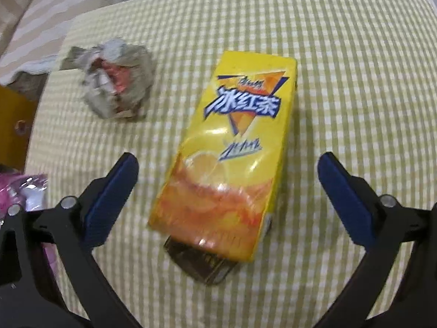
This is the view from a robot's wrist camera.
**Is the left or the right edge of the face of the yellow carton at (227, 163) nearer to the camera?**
the right edge

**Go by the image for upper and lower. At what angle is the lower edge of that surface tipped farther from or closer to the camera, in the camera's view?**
18° closer to the camera

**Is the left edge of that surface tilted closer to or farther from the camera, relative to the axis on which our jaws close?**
farther from the camera

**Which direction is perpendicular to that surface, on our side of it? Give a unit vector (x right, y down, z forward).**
(-0.22, -0.30, -0.93)

